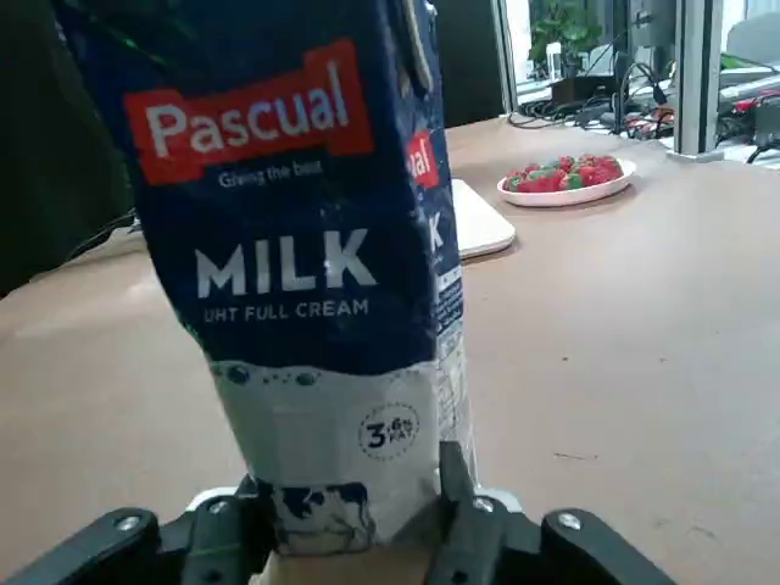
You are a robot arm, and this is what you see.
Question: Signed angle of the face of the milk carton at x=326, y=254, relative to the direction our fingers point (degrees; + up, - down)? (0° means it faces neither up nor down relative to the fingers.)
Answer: -12

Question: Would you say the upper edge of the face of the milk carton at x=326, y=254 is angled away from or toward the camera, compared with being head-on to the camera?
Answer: Toward.

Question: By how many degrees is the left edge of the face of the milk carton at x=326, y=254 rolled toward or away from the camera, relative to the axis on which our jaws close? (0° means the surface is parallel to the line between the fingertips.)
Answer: 0°.

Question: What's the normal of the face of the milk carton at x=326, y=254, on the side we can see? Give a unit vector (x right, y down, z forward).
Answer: (0.00, 0.31, -0.95)

